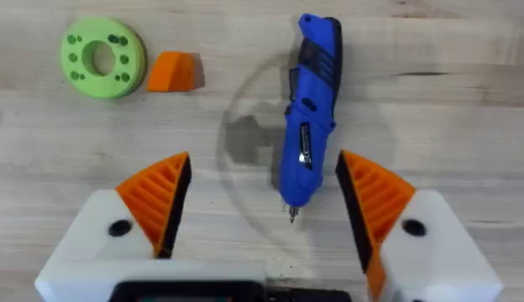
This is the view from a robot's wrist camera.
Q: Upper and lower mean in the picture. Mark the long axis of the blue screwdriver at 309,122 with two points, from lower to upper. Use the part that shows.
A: 292,223 and 327,15
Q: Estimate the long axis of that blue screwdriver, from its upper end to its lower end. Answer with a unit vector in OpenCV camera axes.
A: x=-0.14, y=0.98, z=0.16
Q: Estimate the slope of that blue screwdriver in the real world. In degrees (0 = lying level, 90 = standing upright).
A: 3°
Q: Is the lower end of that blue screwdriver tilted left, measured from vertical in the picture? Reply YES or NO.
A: YES
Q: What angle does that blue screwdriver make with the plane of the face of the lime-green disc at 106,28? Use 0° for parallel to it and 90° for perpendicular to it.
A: 3°
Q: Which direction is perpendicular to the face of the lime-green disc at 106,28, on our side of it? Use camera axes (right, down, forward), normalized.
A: x=-0.04, y=0.21, z=-0.98
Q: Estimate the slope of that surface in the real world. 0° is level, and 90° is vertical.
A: 0°
